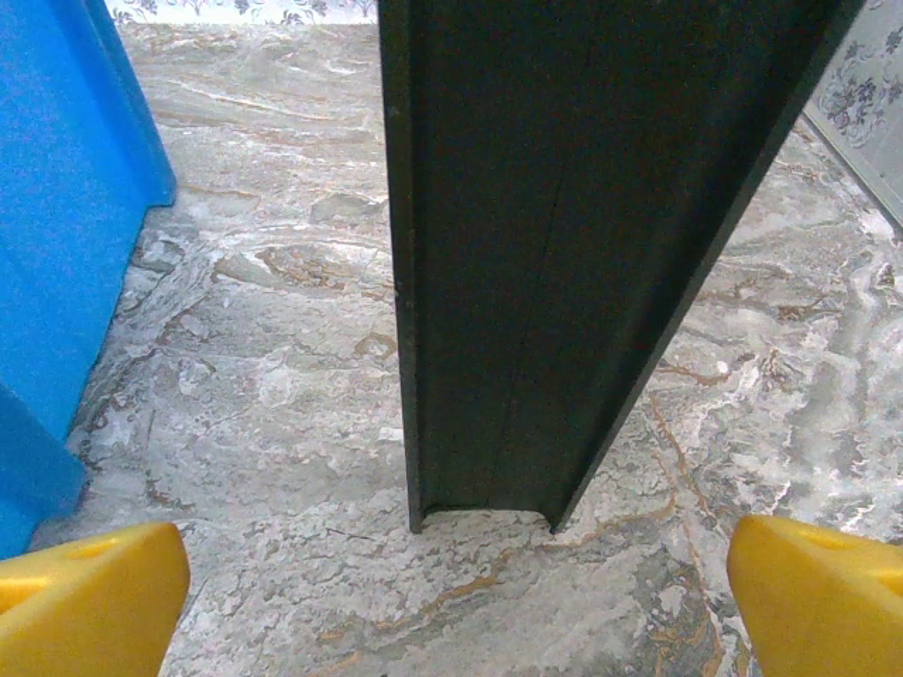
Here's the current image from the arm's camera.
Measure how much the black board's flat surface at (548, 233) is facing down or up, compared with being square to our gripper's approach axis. 25 degrees down
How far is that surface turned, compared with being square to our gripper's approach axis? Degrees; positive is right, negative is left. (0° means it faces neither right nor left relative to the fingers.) -2
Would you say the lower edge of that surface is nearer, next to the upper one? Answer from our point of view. Nope
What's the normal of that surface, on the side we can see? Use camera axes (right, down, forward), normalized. x=-0.02, y=0.77, z=-0.64
